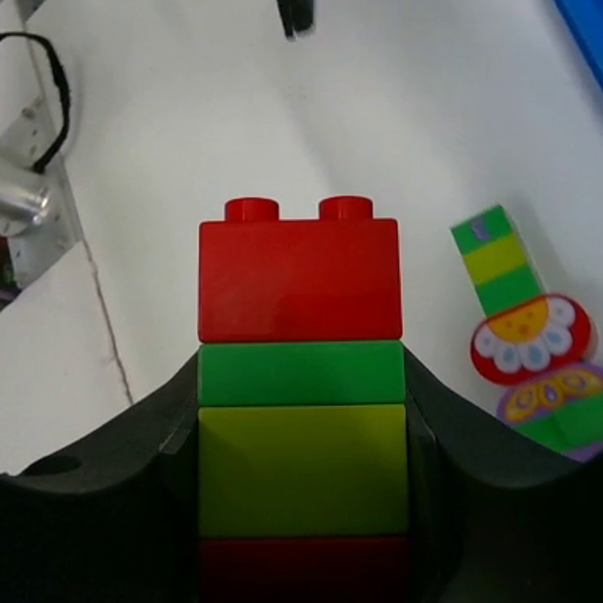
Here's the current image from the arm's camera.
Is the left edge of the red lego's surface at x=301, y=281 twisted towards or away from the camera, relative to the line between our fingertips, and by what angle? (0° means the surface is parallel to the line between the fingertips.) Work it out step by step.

Normal (right, down, forward): [-0.01, -0.12, -0.99]
Line between the fingertips: [1.00, -0.01, -0.01]
Result: 0 degrees.

